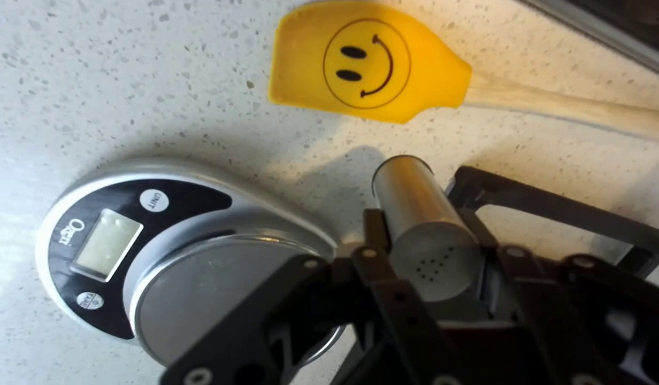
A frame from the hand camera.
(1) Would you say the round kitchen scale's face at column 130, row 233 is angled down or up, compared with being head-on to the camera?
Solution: down
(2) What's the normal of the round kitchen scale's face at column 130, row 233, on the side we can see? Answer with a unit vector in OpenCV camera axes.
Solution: (0.10, 0.48, -0.87)
